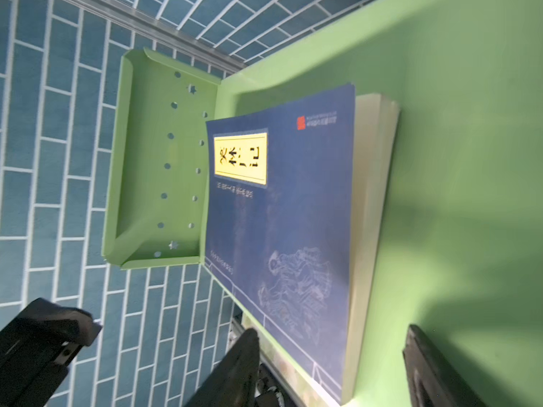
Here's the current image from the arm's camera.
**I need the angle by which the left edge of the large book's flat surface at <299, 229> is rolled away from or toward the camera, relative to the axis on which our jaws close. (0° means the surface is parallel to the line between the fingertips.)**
48 degrees away

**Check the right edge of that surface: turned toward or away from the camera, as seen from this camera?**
Toward

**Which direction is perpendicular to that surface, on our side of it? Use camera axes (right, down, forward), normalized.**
[-0.87, 0.05, -0.49]

